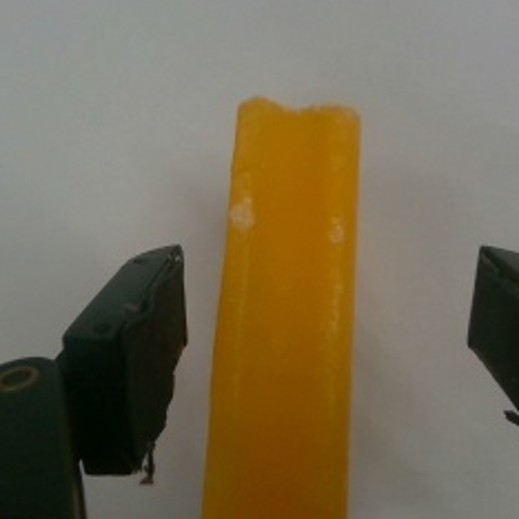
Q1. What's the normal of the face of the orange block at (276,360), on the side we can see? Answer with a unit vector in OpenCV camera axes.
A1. [-0.08, -0.13, -0.99]

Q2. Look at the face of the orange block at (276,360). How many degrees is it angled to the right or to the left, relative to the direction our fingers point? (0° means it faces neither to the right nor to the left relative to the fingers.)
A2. 2 degrees to the left

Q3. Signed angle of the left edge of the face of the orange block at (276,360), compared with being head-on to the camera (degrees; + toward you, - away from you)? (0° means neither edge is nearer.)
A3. -3

